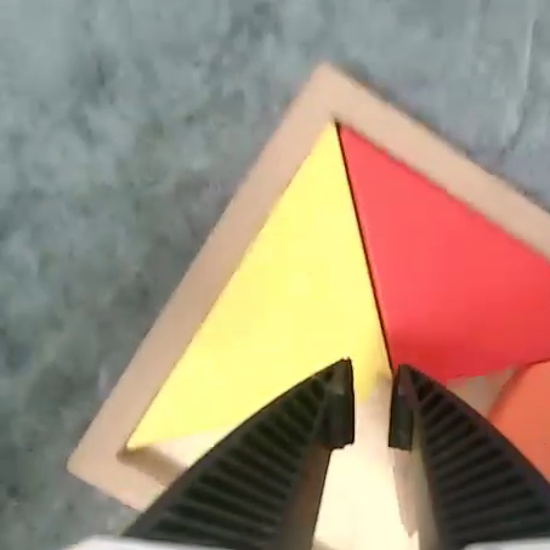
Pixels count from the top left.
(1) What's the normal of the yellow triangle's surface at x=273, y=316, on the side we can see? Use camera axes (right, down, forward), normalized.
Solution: (-0.18, 0.06, -0.98)
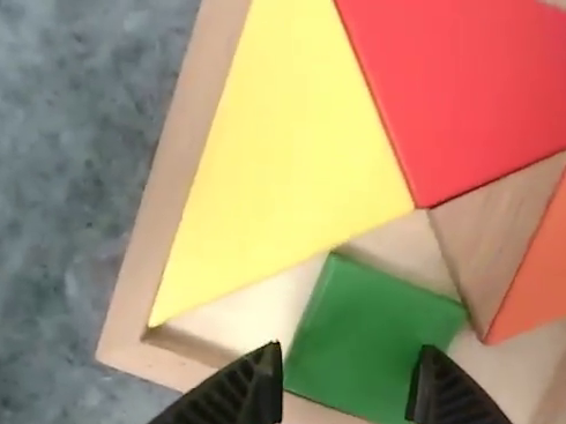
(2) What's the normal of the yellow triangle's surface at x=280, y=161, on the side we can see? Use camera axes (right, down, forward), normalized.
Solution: (-0.10, 0.11, -0.99)
